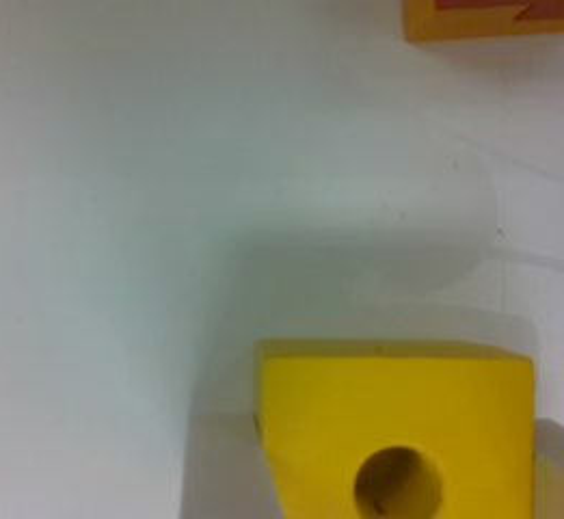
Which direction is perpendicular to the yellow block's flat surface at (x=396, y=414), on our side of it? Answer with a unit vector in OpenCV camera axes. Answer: x=0.09, y=0.01, z=-1.00
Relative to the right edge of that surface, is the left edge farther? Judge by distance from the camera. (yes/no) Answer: no
